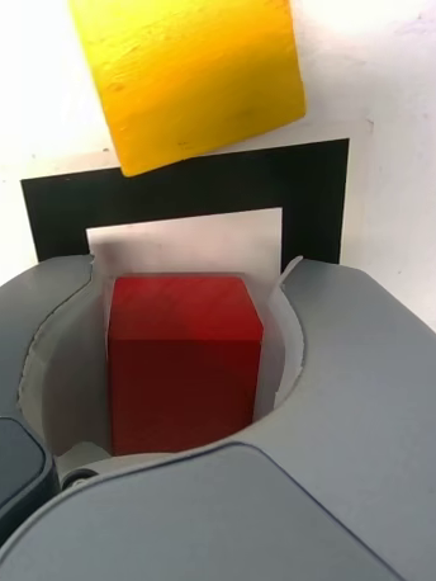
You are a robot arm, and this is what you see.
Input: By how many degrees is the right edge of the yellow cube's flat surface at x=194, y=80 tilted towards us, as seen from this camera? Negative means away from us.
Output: -7
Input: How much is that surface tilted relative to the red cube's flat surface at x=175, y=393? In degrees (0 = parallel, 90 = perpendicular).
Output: 10°
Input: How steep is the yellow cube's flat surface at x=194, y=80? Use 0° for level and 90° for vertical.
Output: 2°
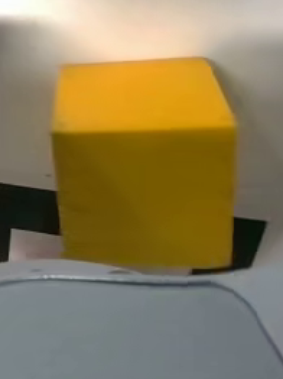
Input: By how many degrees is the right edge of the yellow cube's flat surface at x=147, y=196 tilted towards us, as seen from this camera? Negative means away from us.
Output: -7
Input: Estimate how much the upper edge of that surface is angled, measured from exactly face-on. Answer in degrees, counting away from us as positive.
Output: -34
